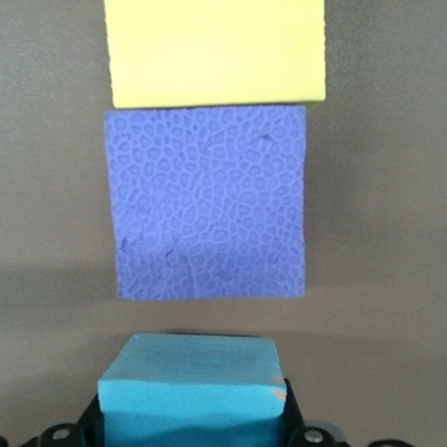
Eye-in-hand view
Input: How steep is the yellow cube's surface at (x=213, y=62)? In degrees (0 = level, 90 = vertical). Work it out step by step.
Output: Normal (right, down, forward): (-0.04, 0.15, -0.99)
Up: (-0.02, 0.15, -0.99)
Result: 1°
